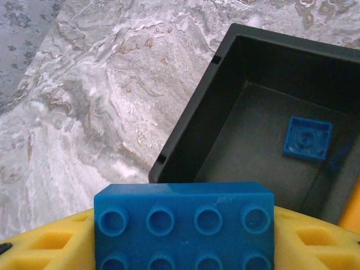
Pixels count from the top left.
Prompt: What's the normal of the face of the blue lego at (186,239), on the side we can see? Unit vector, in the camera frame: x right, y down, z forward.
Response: [-0.02, -0.03, -1.00]

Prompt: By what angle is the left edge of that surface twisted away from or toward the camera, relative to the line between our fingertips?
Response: Away by 1°

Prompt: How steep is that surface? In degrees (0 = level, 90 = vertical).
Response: 25°

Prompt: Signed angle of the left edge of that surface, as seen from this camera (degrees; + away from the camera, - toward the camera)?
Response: 0

